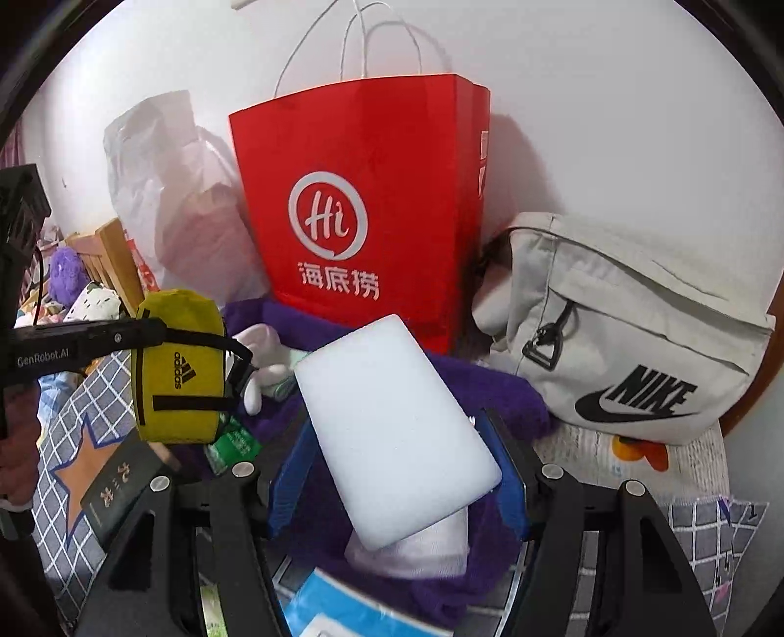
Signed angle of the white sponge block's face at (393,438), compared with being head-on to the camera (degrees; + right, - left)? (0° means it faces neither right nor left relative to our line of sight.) -8
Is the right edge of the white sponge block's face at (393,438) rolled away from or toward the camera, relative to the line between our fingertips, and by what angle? 7° toward the camera
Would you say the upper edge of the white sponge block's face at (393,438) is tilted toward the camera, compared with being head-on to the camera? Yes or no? No
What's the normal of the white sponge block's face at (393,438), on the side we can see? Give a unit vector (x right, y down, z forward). (-0.14, -0.63, -0.76)
